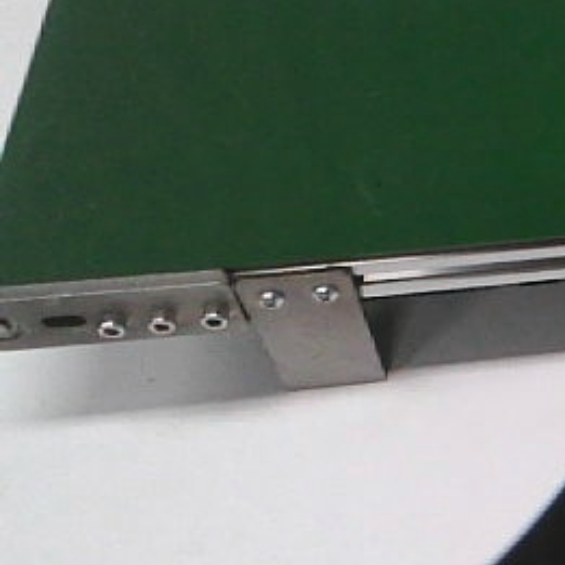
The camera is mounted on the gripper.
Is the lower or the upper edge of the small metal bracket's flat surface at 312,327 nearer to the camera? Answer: The upper edge
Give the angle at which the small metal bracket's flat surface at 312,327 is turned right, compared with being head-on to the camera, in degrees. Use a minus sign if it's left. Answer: -4
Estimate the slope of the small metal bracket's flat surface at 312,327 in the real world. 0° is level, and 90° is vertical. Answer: 89 degrees
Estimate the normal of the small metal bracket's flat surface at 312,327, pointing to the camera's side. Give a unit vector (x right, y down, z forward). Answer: x=-0.06, y=0.83, z=-0.56
